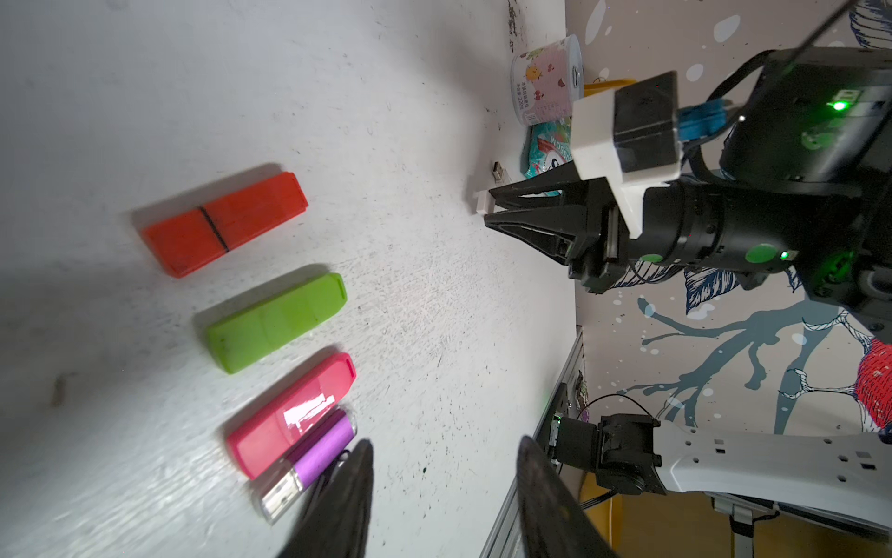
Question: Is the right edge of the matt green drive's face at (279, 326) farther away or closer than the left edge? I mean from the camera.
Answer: Farther away

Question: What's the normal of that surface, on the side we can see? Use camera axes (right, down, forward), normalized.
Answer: (0.83, 0.02, -0.56)

